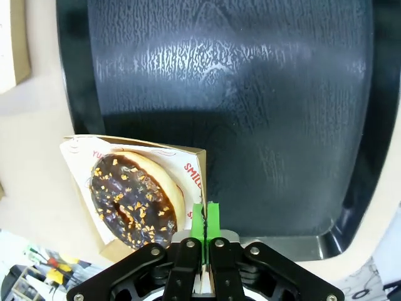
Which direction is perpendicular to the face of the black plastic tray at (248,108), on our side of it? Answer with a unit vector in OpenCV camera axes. [-0.14, 0.44, -0.89]
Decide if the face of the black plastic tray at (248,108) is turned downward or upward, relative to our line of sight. Downward
